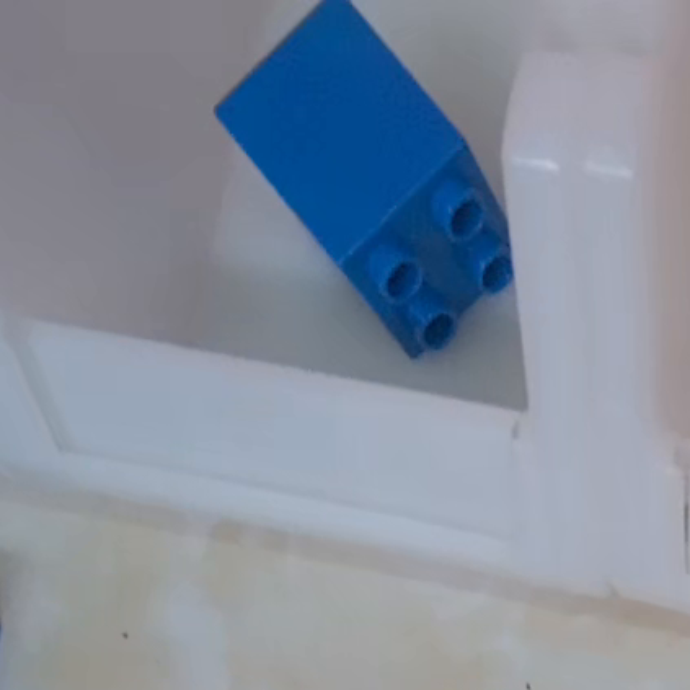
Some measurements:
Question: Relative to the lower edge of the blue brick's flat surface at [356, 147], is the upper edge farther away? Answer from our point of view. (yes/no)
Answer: Yes.

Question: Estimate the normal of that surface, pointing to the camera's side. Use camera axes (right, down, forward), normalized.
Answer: [-0.43, -0.44, -0.79]

